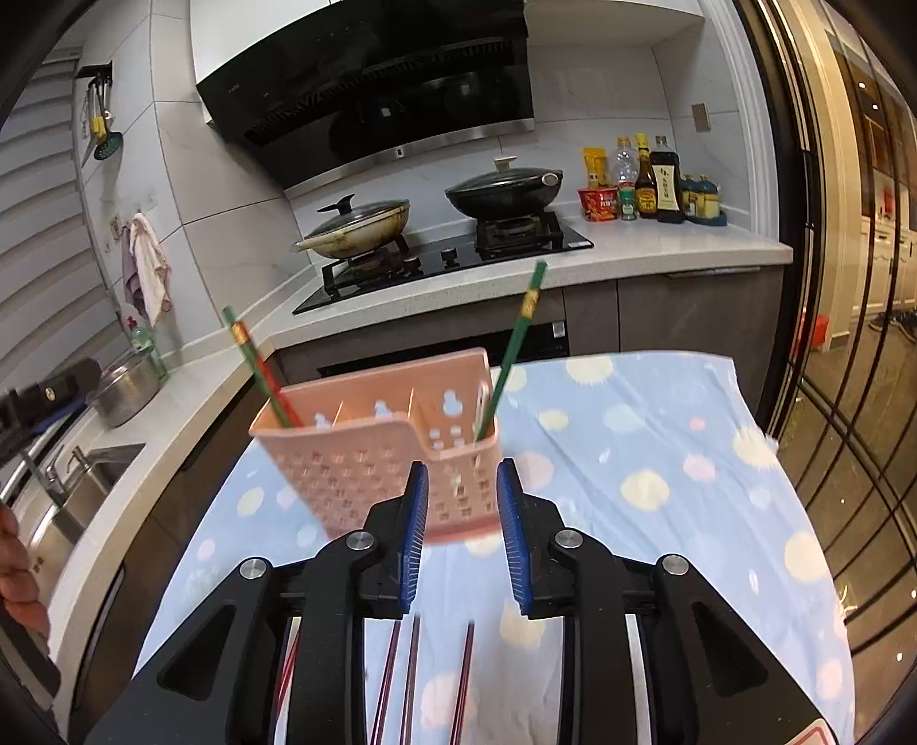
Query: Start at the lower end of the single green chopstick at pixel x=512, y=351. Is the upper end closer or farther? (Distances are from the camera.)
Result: closer
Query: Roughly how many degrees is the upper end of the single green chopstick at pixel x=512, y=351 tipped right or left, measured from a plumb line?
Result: 31° right
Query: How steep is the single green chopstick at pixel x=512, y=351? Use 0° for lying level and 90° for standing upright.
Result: 55°
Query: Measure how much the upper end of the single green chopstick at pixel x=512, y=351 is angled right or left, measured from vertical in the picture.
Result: 20° right
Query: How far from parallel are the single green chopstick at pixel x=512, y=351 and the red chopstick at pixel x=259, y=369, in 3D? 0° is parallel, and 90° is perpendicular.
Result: 45°
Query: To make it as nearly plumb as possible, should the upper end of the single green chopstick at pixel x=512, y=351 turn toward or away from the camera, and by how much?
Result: turn it 19° toward the camera
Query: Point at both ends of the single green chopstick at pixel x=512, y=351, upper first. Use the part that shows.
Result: x=544, y=260 and x=478, y=442
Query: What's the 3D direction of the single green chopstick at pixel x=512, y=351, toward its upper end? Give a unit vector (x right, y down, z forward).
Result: [0.30, -0.92, -0.26]
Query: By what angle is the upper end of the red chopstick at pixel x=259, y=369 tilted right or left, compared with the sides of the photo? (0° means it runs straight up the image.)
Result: 29° left
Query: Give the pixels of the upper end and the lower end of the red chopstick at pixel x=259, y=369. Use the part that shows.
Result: x=227, y=306 and x=295, y=430
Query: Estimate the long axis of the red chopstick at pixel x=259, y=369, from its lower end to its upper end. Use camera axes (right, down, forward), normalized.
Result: [-0.45, -0.86, -0.22]
